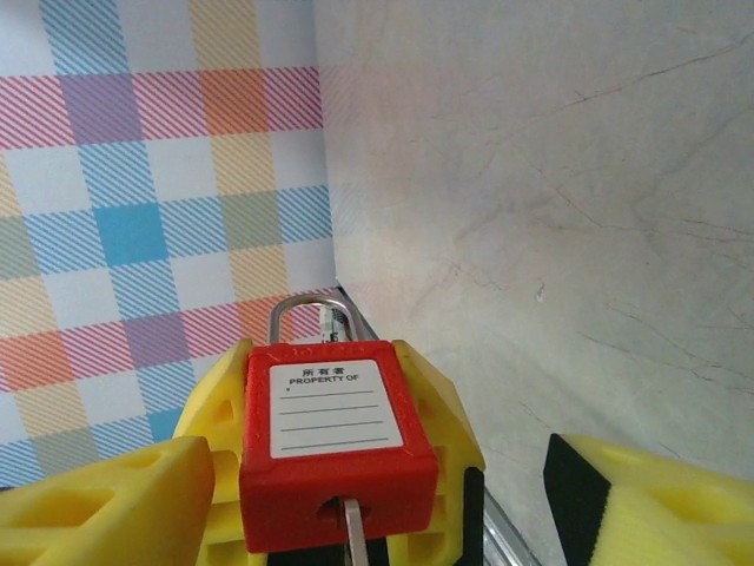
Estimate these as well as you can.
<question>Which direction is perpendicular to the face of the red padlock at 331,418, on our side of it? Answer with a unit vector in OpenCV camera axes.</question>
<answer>x=0.07, y=-0.89, z=-0.44</answer>
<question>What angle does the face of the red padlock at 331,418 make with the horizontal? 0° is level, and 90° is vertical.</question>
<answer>85°</answer>
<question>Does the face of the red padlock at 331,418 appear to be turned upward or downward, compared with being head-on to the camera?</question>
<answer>up</answer>
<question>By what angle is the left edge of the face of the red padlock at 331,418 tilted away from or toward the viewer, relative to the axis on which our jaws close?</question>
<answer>5° toward</answer>
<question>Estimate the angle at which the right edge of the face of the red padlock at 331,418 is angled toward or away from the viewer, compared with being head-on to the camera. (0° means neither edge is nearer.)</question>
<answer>1° away</answer>
